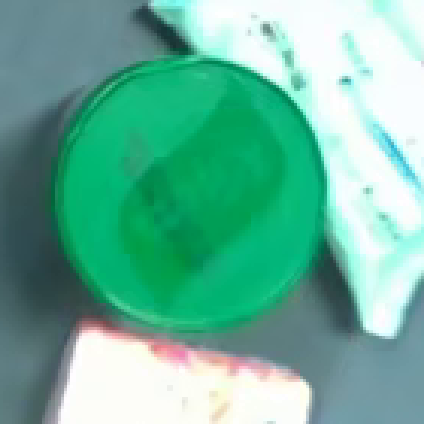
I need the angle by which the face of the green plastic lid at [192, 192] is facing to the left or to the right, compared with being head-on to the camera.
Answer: right by 10 deg
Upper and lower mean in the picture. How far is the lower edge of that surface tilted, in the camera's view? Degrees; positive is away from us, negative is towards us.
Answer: 5
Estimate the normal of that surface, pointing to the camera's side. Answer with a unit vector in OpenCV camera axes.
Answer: (0.19, 0.10, -0.98)
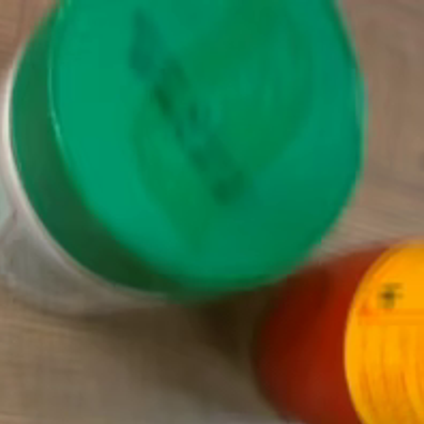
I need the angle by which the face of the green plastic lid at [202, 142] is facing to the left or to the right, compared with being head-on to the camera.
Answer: right by 26 deg
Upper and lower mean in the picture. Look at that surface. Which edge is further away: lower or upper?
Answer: upper
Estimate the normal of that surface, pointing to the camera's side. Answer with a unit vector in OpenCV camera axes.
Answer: (0.44, -0.15, -0.88)
